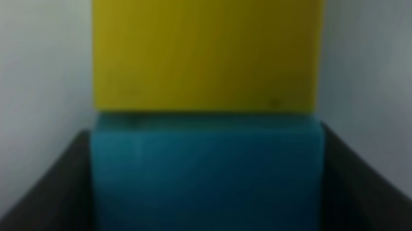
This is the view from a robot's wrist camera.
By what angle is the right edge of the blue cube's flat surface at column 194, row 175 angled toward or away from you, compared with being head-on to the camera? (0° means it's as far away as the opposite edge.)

4° away.

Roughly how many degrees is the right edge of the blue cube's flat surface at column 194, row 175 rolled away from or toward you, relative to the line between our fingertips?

0°.

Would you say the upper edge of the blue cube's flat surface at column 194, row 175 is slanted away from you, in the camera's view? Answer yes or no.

No.

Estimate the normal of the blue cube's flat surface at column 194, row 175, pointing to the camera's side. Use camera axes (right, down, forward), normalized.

(0.09, 0.37, -0.92)

